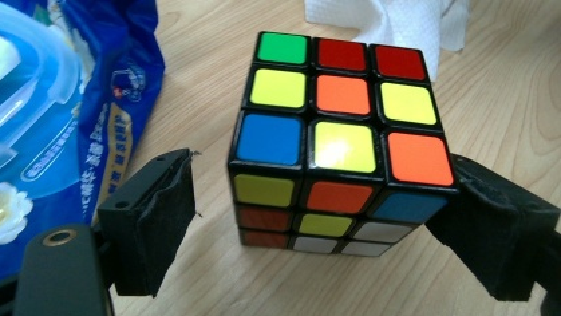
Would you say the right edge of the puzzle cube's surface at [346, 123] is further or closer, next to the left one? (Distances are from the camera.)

Further.

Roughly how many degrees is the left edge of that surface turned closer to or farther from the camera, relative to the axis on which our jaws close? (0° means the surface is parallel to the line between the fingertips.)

Closer to the camera by 5°.

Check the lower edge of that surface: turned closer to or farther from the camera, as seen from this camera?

Closer to the camera.

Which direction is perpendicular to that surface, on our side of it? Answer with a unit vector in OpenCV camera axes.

(0.10, -0.51, -0.85)

